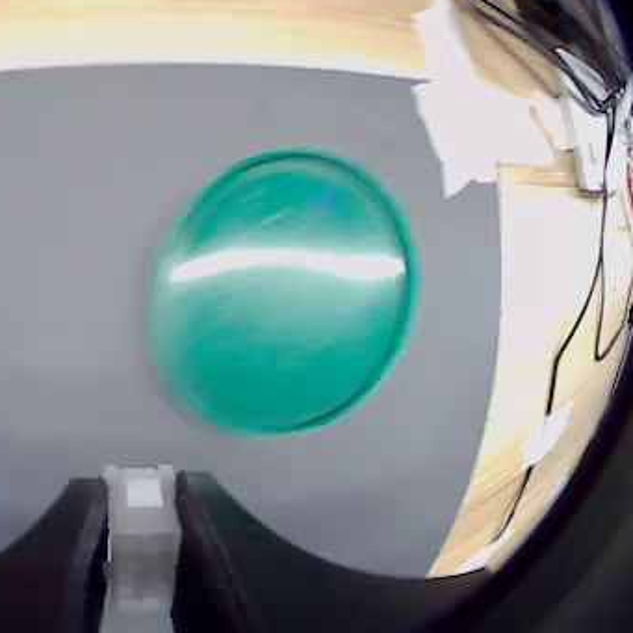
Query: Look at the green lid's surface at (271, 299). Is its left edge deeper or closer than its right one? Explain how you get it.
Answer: Normal (right, down, forward): (0.30, 0.02, -0.96)
Result: Closer.
